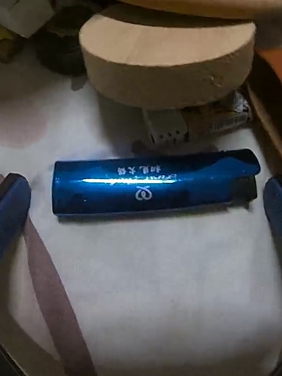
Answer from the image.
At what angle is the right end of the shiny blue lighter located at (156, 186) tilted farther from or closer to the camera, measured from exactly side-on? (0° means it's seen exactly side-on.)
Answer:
Farther from the camera by 7°.
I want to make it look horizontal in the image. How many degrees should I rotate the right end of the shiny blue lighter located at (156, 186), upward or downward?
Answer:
Turn it downward by 4°.
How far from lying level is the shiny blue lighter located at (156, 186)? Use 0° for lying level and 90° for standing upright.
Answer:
0°.
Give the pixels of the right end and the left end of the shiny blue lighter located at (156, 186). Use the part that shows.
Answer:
(261, 175) and (50, 189)
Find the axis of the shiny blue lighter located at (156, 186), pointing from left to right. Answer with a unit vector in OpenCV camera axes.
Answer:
x=1.00, y=-0.06, z=0.05
